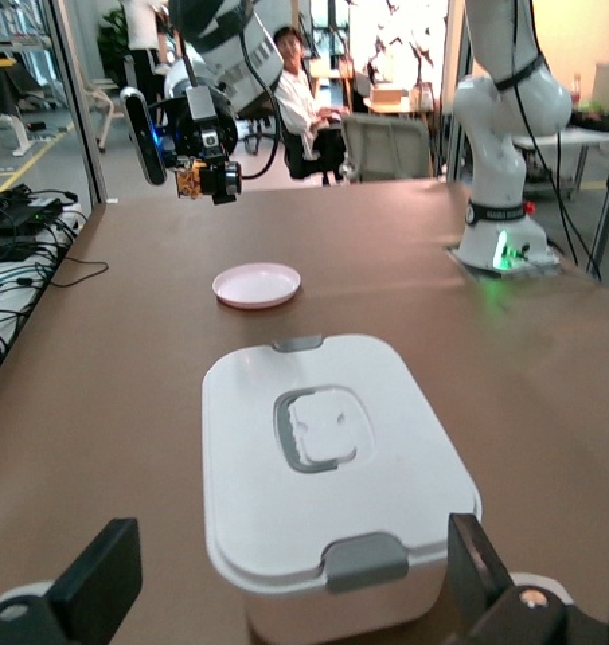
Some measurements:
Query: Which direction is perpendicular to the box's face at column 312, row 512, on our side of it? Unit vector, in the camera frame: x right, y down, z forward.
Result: [-0.03, -0.86, -0.51]
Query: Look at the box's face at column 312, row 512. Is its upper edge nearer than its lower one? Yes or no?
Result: No.
